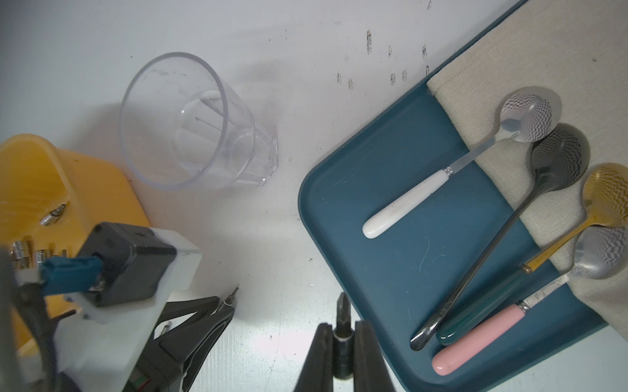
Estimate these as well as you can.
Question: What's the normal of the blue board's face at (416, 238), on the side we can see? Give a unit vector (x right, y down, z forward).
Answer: (-0.23, -0.07, -0.97)

